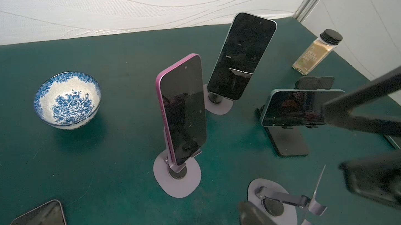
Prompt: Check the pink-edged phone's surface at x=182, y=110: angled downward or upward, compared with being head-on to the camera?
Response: Downward

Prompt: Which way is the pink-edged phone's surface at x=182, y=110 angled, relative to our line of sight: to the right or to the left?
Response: To the right

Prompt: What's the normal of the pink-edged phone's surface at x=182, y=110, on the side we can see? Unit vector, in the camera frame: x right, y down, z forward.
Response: x=0.77, y=0.34, z=-0.54

